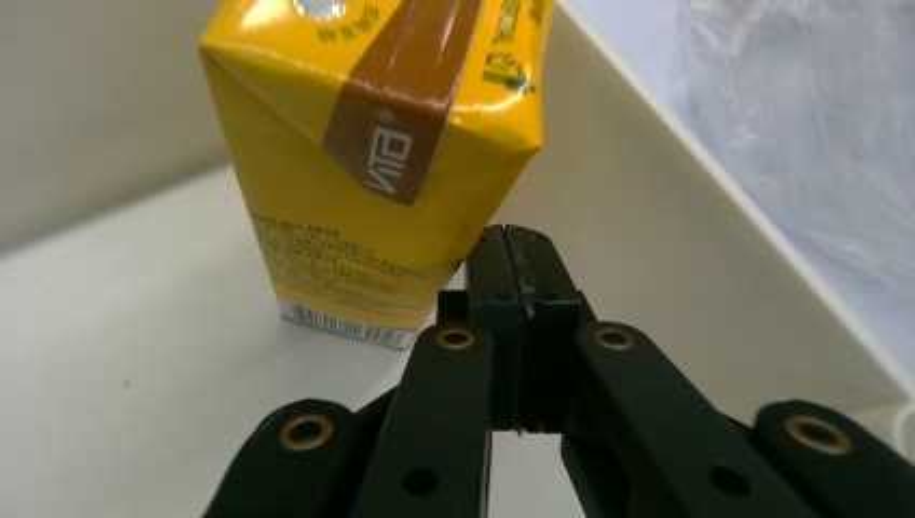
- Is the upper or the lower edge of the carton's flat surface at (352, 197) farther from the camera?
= lower
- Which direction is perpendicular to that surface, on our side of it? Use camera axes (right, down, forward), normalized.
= x=-0.18, y=0.88, z=-0.44
